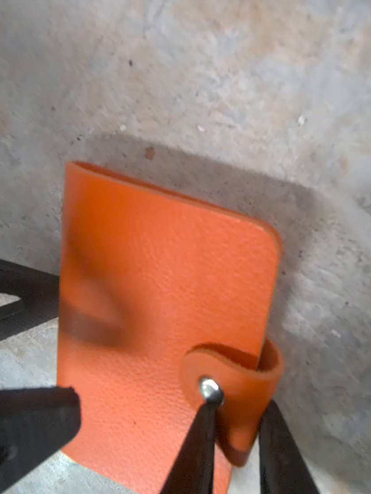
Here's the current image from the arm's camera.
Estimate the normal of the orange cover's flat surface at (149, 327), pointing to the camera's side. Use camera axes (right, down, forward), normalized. x=-0.46, y=0.27, z=-0.85
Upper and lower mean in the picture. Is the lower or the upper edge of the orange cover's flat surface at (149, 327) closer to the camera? upper
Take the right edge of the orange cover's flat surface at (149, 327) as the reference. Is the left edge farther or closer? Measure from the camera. farther
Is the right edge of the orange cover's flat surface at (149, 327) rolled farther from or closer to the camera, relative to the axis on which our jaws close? closer
